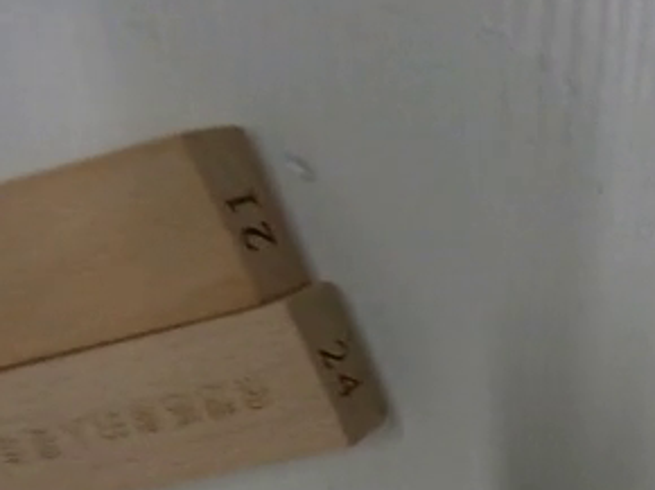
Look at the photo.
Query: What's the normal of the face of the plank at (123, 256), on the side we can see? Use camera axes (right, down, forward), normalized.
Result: (-0.46, 0.22, -0.86)
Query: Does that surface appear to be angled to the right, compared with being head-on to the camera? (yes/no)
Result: No.
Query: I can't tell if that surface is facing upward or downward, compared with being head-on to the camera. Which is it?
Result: Downward.
